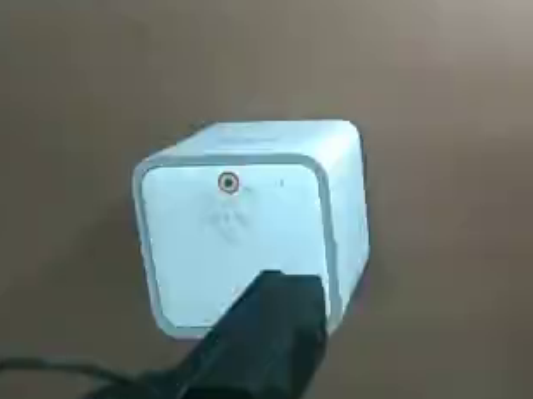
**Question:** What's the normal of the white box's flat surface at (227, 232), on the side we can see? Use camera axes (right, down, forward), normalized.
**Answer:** [-0.35, 0.37, -0.86]

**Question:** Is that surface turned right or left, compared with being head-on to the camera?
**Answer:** Left.

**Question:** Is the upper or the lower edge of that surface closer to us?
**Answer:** Upper.

